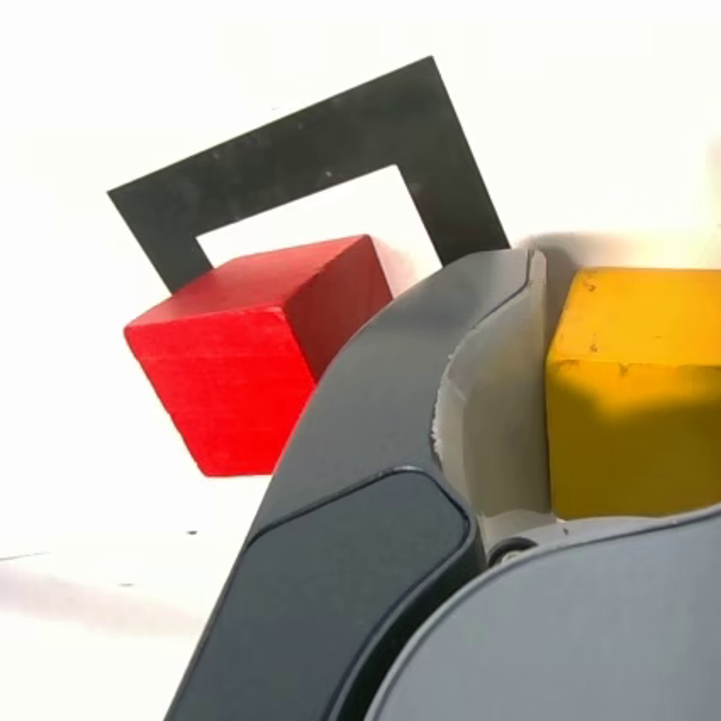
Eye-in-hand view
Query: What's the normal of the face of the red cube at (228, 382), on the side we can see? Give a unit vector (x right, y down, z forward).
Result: [-0.42, 0.49, -0.77]
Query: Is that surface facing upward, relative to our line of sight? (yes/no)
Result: no
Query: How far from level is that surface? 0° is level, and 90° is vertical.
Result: 1°
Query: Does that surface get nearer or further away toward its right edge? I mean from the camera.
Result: nearer
